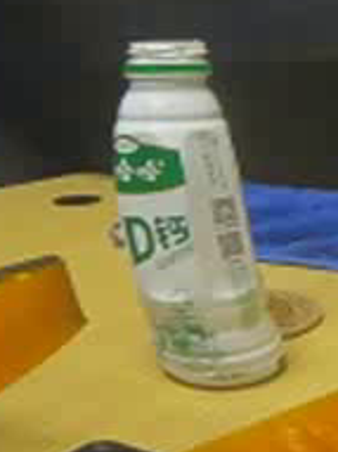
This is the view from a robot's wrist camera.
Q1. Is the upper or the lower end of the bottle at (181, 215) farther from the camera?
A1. The lower end

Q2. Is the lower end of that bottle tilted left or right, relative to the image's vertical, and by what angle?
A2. Right by 11 degrees

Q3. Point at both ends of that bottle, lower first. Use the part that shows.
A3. (224, 388) and (159, 39)

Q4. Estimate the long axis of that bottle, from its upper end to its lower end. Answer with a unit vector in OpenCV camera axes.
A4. (0.16, 0.96, 0.21)

